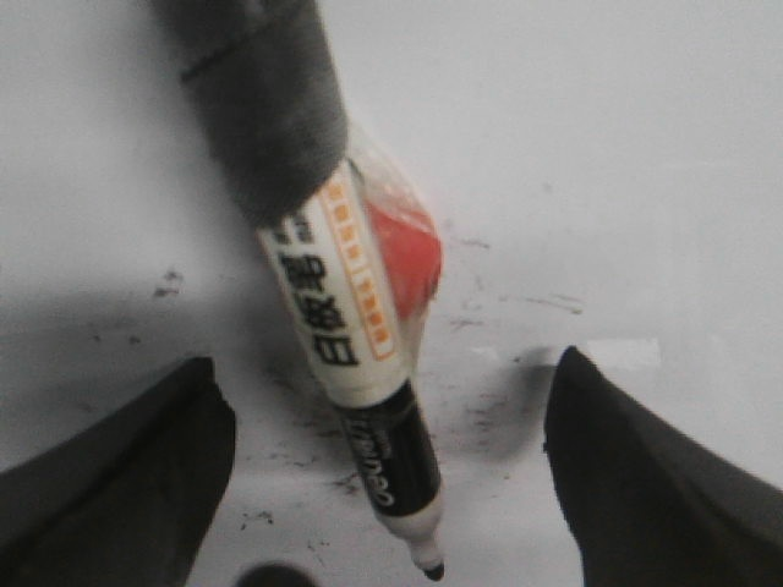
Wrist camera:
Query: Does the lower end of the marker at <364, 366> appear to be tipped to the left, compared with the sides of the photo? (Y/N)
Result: N
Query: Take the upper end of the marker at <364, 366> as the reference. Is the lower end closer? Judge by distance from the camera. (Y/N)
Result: N
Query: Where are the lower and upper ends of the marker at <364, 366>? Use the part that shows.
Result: <436, 580> and <300, 175>
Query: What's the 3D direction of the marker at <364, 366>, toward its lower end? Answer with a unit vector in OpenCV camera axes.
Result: [0.24, 0.82, 0.52]
